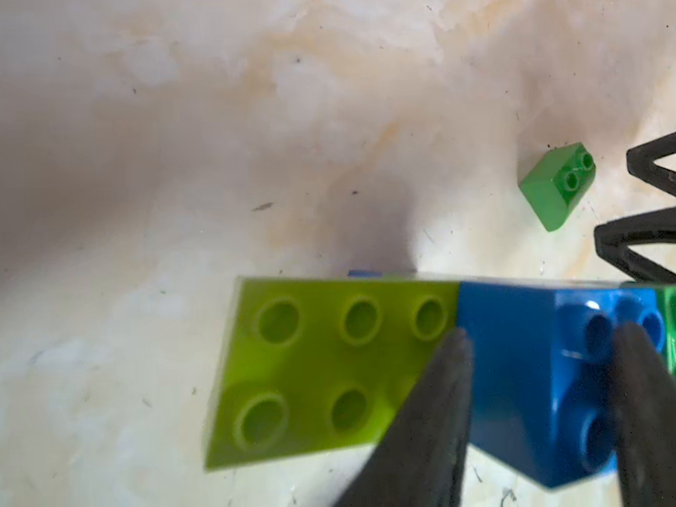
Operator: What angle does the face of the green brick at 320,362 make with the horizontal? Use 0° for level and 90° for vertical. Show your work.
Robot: Normal (right, down, forward): (0.27, 0.07, -0.96)
Up: (0.28, 0.01, -0.96)
Result: 4°
